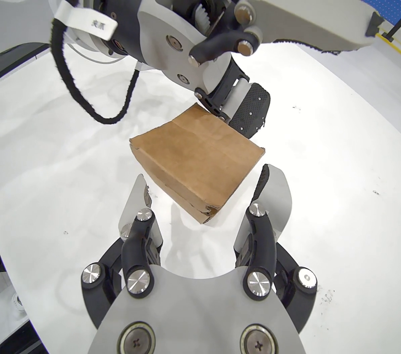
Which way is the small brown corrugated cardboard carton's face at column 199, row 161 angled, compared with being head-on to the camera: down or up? up
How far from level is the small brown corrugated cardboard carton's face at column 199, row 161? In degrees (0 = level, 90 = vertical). 16 degrees
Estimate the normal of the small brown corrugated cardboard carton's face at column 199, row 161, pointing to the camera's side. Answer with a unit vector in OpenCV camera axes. (0.07, -0.52, -0.85)
